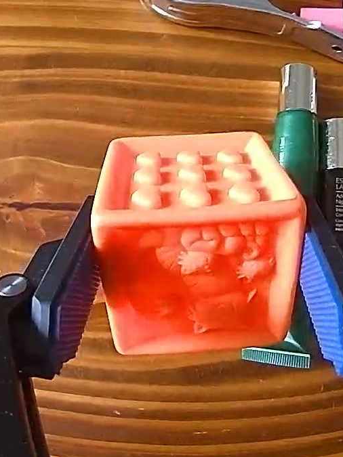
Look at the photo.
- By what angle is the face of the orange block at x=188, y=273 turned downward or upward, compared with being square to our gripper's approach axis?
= 2° downward
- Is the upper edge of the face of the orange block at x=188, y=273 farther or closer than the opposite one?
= closer
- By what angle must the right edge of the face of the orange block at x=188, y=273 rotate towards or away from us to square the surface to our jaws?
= turn it 3° towards us
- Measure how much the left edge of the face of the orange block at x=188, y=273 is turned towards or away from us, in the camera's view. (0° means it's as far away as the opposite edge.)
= 3° towards us
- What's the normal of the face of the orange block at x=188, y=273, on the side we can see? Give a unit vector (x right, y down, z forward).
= (0.01, 0.58, -0.81)
